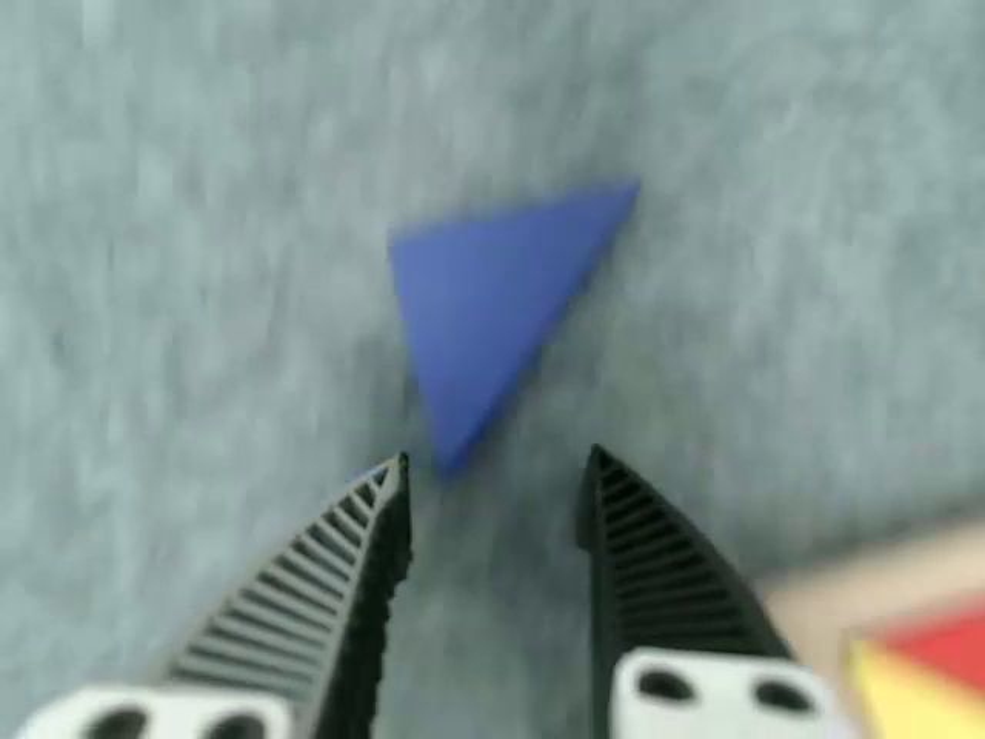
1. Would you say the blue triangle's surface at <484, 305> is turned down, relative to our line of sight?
No
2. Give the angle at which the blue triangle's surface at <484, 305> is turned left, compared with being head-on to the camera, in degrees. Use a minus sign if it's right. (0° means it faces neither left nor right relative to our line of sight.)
4
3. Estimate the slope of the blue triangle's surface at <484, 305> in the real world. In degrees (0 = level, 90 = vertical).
4 degrees
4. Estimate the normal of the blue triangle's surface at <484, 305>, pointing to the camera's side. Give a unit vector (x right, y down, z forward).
[-0.06, -0.09, -0.99]
